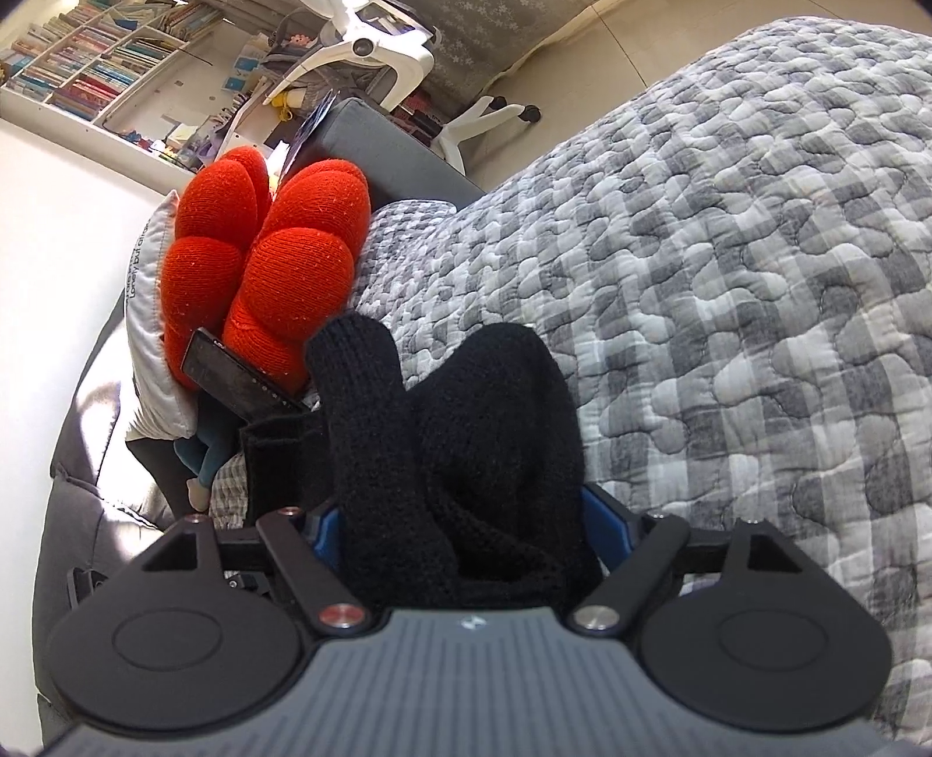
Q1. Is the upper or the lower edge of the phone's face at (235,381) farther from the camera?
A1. Lower.

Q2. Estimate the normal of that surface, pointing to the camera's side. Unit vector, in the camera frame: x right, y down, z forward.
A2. x=-0.05, y=0.51, z=-0.86

